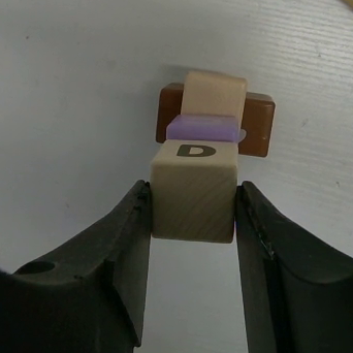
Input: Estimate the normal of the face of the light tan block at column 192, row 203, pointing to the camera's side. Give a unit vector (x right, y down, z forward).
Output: [-0.10, 0.31, -0.94]
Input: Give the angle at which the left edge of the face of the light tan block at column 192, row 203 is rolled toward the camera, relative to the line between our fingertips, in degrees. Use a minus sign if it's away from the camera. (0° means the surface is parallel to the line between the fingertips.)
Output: -3
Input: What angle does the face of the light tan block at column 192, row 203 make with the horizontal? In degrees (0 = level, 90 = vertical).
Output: 3 degrees
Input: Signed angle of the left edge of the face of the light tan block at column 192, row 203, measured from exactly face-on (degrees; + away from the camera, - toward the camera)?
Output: 4
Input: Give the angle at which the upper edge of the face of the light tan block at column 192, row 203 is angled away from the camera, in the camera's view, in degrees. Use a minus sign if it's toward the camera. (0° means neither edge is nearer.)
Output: -22
